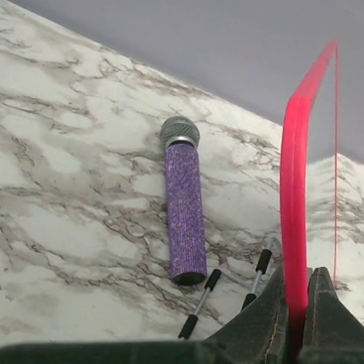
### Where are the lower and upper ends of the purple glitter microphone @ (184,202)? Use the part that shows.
(190,285) and (178,116)

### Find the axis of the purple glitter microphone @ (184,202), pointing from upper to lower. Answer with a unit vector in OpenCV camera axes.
x=0.04, y=0.77, z=-0.63

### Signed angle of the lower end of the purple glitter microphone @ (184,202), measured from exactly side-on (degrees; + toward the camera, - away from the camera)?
38

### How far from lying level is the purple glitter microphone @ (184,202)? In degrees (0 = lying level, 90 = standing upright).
4°.

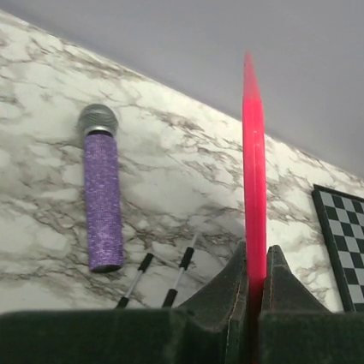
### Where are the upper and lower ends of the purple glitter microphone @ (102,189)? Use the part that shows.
(96,104) and (107,272)

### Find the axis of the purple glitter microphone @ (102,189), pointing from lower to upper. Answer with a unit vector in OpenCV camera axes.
x=-0.13, y=-0.87, z=0.47

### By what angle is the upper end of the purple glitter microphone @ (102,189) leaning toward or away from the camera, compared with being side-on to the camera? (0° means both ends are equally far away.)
29° away.

